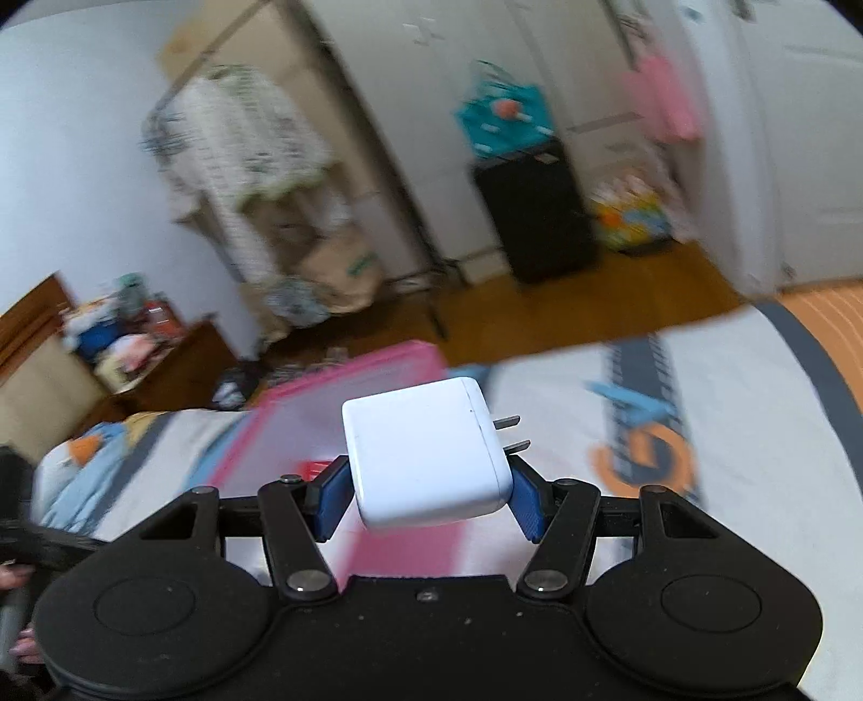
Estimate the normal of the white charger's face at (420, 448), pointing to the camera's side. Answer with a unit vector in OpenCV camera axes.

(-0.05, -0.66, -0.75)

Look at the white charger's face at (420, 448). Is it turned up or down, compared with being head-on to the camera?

up

